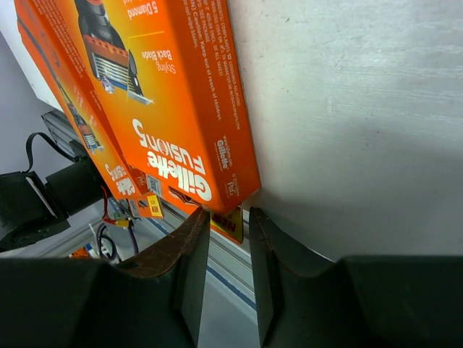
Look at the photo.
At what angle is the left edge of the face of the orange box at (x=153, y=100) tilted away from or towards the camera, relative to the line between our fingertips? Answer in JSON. {"direction": "away", "degrees": 46}
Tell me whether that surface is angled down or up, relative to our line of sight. down
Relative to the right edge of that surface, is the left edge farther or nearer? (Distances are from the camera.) farther
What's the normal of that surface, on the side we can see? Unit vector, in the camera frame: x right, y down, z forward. x=-0.71, y=0.49, z=-0.51
